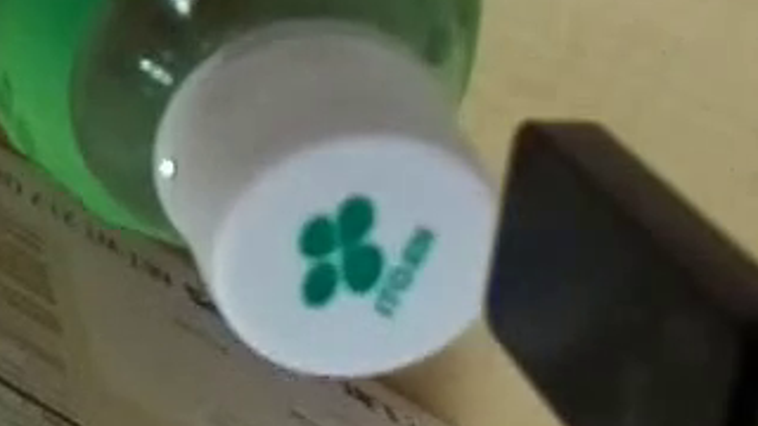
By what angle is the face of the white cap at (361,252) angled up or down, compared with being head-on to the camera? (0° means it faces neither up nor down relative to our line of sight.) Down by 32°
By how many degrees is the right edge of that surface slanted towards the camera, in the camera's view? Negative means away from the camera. -17
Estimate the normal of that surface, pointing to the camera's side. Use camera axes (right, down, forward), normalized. x=0.26, y=0.50, z=-0.83
